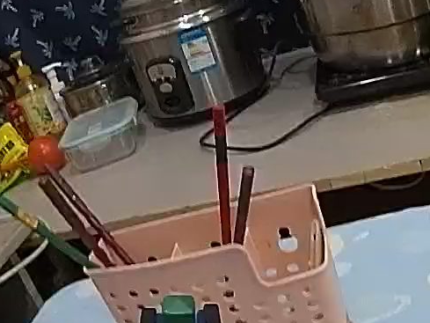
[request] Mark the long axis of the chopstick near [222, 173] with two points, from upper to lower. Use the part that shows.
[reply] [218, 103] and [226, 243]
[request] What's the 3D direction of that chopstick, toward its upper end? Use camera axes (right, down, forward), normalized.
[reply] [-0.06, -0.88, -0.46]
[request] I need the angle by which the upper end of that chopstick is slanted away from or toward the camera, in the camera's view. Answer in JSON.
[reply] {"direction": "toward", "degrees": 29}
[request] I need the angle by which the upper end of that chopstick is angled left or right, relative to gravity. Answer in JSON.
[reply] {"direction": "right", "degrees": 15}
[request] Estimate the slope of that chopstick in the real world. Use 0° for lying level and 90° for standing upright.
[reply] 73°
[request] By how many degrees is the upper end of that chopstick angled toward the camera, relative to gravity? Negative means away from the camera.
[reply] 8
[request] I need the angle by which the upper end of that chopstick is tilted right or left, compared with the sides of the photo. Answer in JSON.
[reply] {"direction": "left", "degrees": 3}
